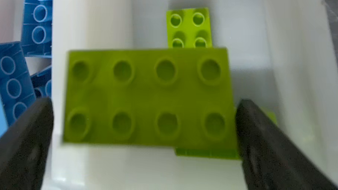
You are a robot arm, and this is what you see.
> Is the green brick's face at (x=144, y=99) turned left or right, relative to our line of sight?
Left.
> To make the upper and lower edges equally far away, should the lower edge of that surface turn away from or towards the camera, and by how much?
Turn it towards the camera by 12°.
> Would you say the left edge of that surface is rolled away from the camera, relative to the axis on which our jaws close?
Yes.
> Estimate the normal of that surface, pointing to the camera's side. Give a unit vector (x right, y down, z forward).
[-0.08, 0.20, -0.98]
